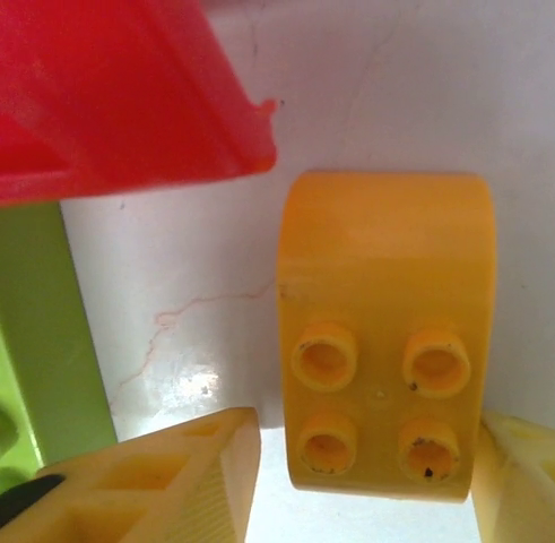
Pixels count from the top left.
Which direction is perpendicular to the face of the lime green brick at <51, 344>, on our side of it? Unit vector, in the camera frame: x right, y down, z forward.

x=0.94, y=0.05, z=-0.34

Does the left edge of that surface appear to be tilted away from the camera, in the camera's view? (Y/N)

N

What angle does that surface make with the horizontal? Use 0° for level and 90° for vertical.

86°.

